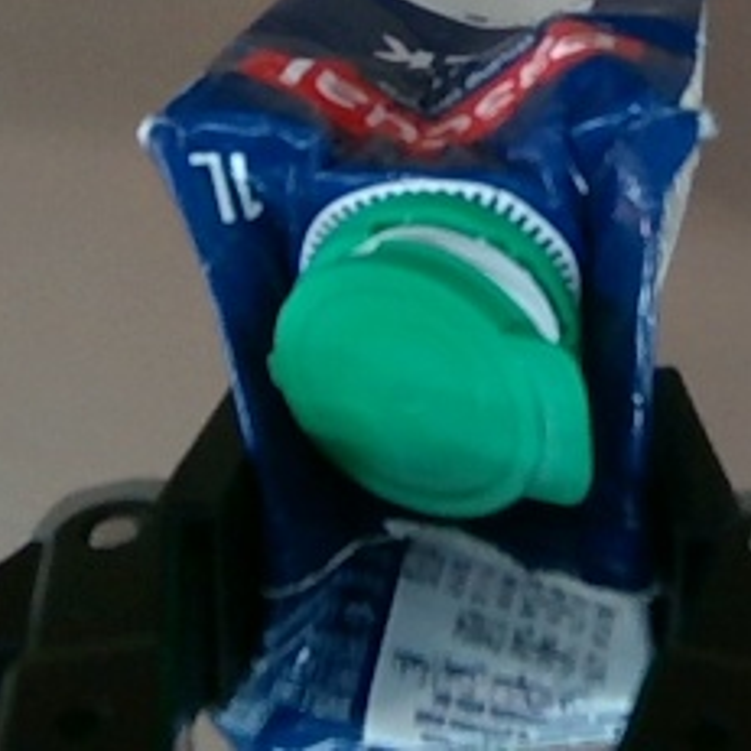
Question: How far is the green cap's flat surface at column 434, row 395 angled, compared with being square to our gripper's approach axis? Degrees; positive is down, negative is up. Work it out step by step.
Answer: Normal (right, down, forward): (-0.33, 0.51, -0.80)
Fingers: (0.12, -0.41, 0.90)
Result: 8

